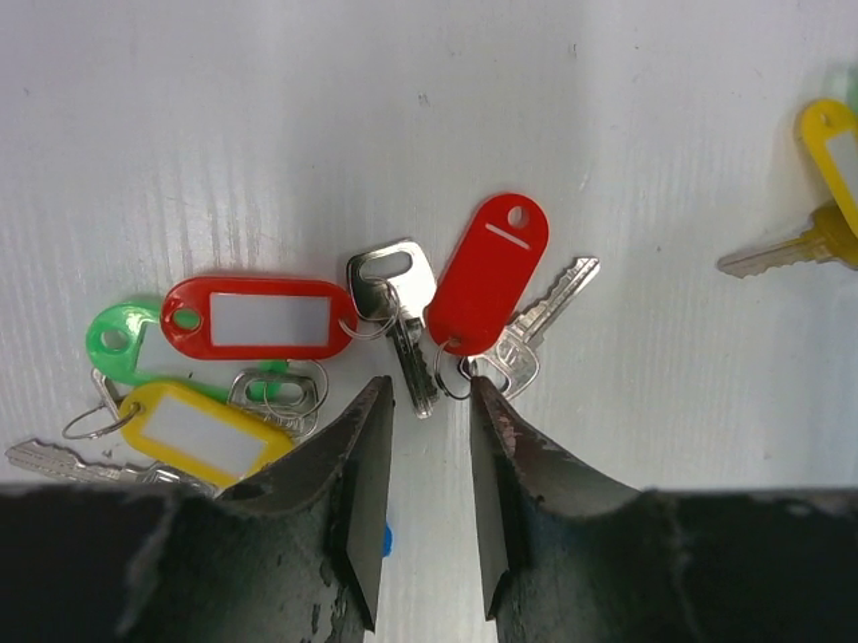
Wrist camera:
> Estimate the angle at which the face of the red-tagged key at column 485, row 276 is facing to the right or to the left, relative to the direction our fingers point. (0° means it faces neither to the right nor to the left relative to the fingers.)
To the right by 10 deg.
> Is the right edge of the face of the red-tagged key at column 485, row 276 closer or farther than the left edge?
Farther.
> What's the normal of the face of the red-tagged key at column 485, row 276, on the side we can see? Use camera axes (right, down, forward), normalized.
[0.12, 0.18, -0.98]
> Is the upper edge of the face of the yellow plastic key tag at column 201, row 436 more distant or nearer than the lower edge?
Nearer.
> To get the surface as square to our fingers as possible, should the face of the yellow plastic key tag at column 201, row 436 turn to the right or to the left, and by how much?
Turn it to the left by 13 deg.
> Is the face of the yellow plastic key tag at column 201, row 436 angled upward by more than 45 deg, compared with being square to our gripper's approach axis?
No.
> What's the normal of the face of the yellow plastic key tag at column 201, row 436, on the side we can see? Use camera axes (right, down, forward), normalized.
[0.18, 0.28, -0.94]
